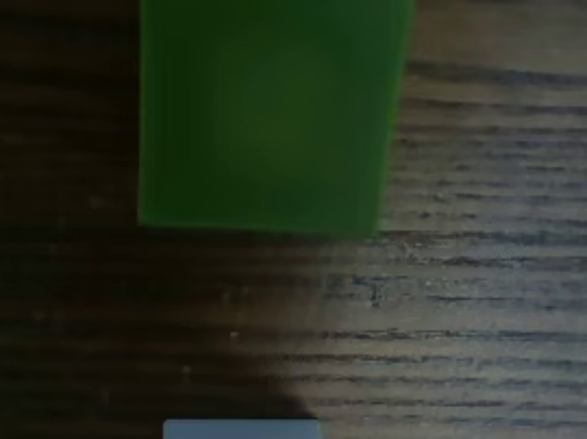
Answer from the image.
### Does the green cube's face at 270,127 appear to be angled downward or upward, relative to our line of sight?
down

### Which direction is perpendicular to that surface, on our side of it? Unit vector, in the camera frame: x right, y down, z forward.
(0.02, 0.34, -0.94)

